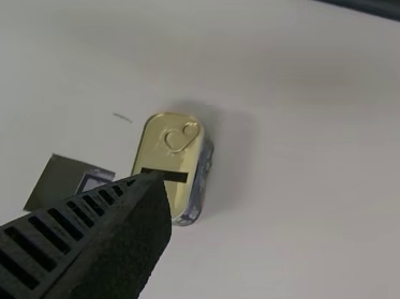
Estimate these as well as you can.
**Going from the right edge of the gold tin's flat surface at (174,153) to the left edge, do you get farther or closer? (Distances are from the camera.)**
farther

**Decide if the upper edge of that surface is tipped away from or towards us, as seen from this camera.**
away

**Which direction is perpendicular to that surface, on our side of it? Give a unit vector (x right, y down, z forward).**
[-0.25, -0.29, -0.92]

